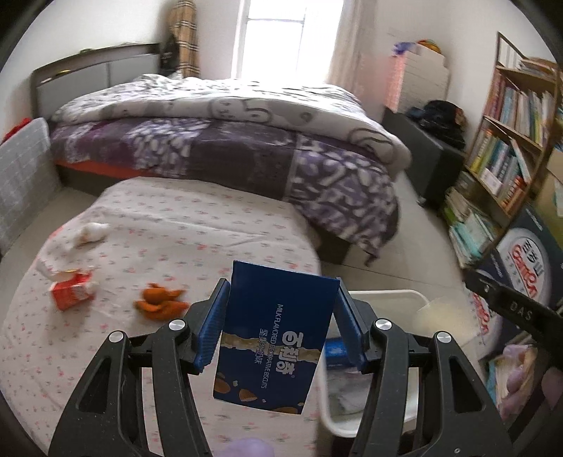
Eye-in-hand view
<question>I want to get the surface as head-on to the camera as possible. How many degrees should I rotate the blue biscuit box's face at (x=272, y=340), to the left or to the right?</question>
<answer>Turn it right by 3°.</answer>
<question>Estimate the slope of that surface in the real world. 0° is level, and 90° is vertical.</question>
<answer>35°.</answer>
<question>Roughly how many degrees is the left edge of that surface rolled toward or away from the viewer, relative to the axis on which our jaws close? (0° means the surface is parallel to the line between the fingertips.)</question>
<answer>Away by 1°.</answer>
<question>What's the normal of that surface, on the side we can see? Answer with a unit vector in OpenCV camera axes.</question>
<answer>x=-0.01, y=-0.20, z=-0.98</answer>
